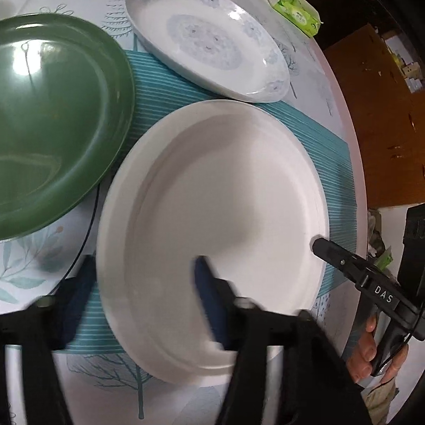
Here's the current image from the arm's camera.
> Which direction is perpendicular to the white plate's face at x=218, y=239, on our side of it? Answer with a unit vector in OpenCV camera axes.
[0.53, -0.05, -0.84]
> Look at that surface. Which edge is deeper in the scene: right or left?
Right
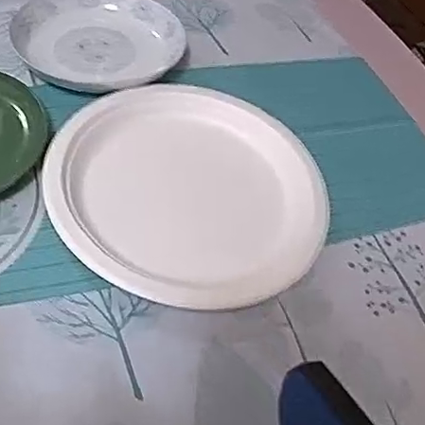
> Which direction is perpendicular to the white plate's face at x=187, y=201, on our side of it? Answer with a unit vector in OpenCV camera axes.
[0.20, -0.62, -0.76]
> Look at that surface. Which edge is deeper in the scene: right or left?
Right
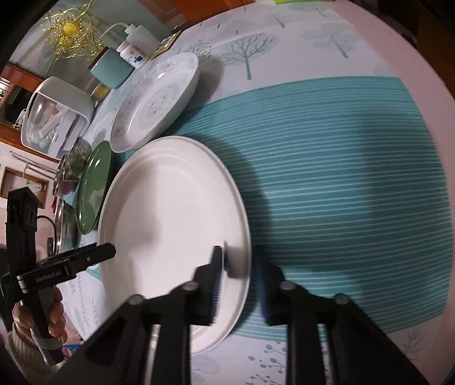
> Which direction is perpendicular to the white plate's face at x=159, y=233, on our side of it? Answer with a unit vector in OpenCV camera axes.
[-0.46, -0.20, -0.86]
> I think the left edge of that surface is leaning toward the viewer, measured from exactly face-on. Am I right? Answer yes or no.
No
